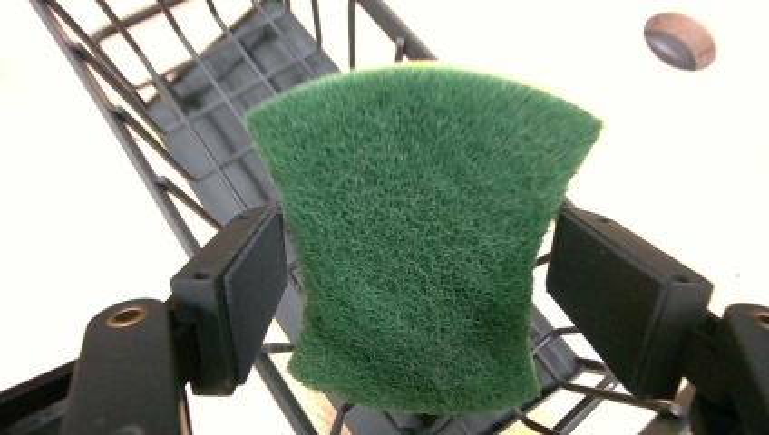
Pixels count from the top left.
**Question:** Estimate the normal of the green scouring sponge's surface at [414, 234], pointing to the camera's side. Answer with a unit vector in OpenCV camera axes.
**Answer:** (-0.08, 0.41, -0.91)

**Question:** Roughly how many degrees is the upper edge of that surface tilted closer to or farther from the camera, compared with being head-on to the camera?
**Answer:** 27° closer.

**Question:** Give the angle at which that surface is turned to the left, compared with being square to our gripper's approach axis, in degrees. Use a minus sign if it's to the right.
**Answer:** 5

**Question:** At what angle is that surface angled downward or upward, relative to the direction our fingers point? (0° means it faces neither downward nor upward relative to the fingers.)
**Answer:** 7° down.

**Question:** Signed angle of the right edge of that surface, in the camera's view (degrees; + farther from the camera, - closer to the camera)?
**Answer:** -1

